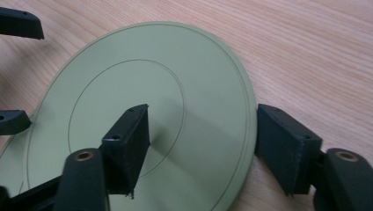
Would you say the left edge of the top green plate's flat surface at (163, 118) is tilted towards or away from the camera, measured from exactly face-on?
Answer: away
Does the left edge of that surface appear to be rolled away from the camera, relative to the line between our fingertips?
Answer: yep
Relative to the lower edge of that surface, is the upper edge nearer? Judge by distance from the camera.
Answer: nope
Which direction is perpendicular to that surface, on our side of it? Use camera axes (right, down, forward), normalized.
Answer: [-0.24, -0.37, -0.90]
